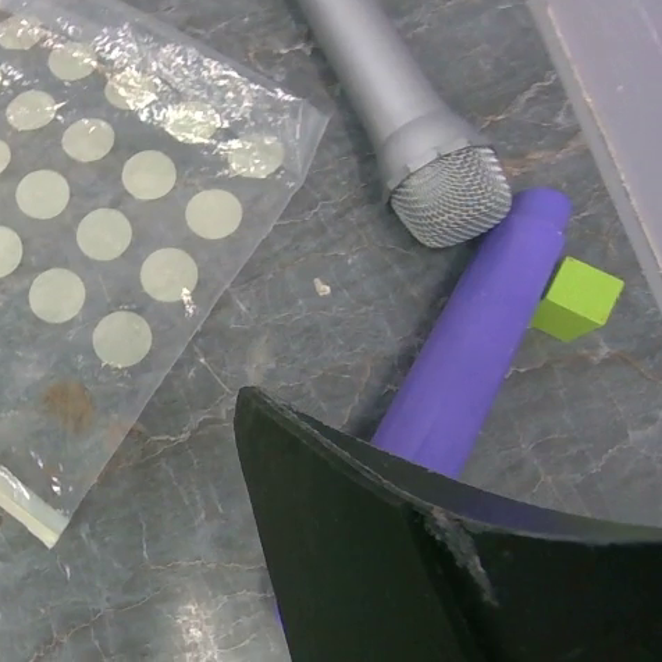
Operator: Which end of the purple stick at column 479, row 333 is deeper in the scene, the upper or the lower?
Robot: Upper
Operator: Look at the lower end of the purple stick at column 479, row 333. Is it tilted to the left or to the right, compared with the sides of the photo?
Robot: Left
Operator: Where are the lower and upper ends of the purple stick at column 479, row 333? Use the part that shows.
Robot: column 412, row 463 and column 553, row 189
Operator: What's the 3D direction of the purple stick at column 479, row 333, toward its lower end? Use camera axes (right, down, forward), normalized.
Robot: [-0.43, 0.80, -0.42]
